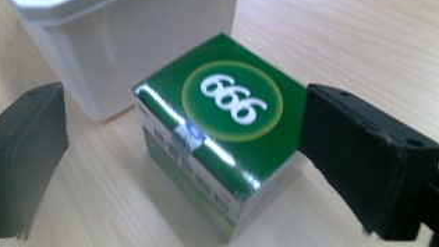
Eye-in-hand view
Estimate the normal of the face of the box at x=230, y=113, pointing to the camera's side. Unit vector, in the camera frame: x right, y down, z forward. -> x=0.08, y=-0.53, z=-0.84
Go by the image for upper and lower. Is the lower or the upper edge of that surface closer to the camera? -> Lower
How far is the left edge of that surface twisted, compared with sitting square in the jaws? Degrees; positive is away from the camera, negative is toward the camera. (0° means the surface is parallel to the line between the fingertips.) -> 6
